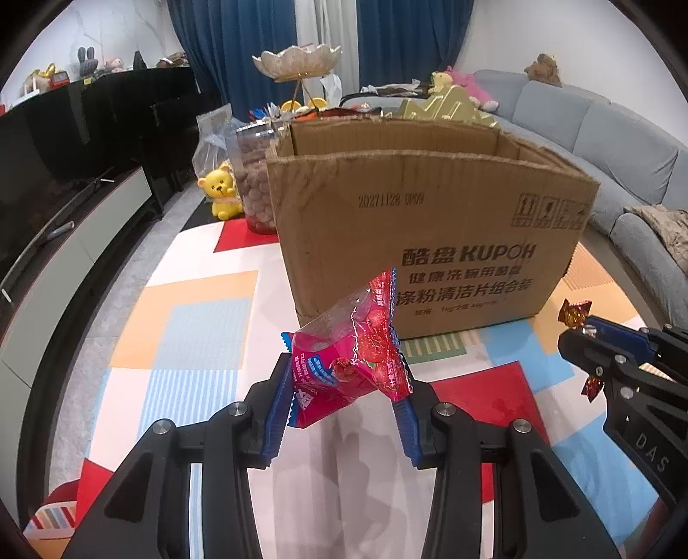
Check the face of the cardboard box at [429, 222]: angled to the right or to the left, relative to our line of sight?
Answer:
Right
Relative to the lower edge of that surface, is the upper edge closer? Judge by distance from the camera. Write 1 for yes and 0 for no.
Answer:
1
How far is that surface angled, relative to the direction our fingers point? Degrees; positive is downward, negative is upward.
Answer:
30
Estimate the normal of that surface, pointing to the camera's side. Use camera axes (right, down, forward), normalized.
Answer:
[0.09, 0.67, -0.73]
